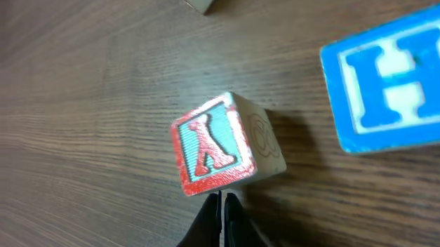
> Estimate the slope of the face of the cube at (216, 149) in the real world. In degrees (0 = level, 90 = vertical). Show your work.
Normal (right, down, forward): (-0.55, -0.12, -0.83)
Up: (-0.54, -0.13, -0.83)
Result: 1 degree
